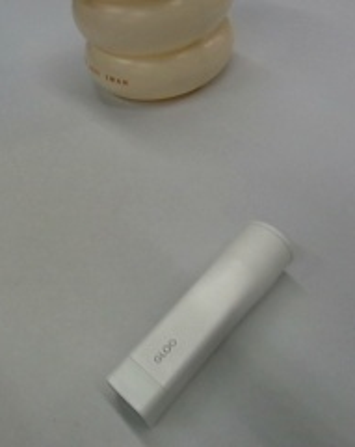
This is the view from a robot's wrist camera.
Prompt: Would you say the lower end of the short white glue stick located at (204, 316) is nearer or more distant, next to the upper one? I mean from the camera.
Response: Nearer

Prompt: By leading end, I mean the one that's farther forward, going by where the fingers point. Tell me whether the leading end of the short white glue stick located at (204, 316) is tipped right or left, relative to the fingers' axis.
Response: Right

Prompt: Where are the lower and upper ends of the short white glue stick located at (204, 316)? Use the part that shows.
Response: (127, 405) and (279, 230)

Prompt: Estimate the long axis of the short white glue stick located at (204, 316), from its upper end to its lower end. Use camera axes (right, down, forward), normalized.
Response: [-0.65, 0.66, -0.38]

